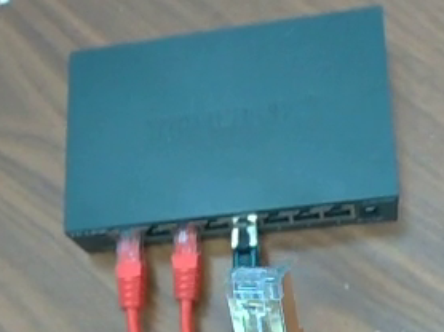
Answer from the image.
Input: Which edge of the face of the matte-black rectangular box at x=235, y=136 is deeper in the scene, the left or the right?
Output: Left.
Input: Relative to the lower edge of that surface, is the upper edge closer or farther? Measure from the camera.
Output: Farther.
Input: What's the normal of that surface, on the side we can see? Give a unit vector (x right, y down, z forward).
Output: x=-0.24, y=-0.49, z=-0.84
